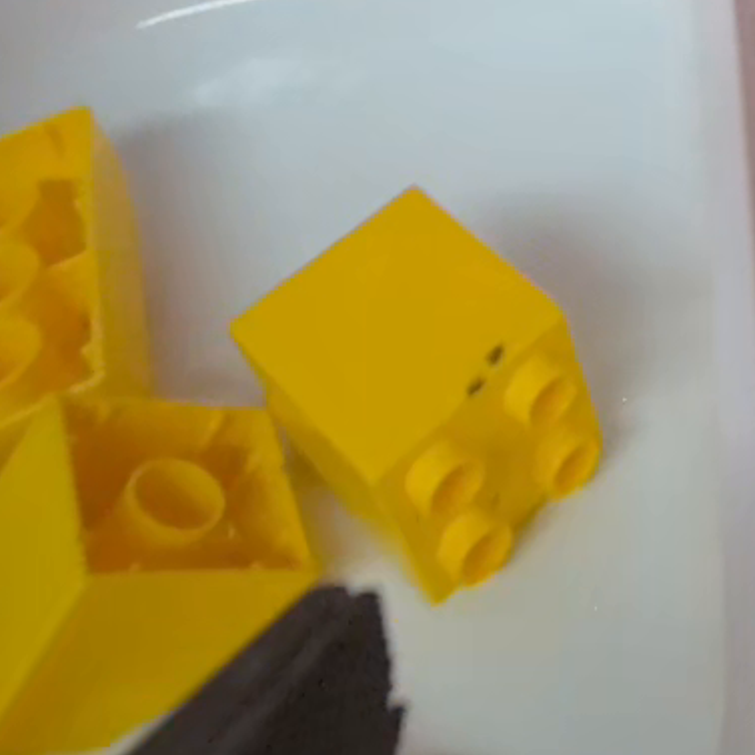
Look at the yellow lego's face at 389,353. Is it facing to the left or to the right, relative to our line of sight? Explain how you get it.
Normal (right, down, forward): x=-0.26, y=-0.59, z=-0.77
Result: To the left
